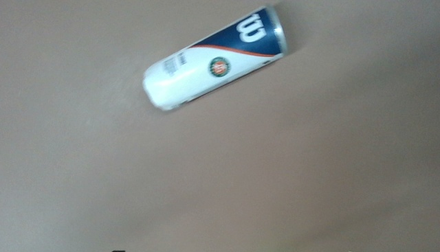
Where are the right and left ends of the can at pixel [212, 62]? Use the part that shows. [281, 27] and [148, 96]
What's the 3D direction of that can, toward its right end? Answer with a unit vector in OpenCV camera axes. [0.89, -0.40, -0.21]
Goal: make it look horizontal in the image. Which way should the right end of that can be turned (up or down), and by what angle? Turn it 27 degrees down
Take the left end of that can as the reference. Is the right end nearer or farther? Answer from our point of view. Nearer
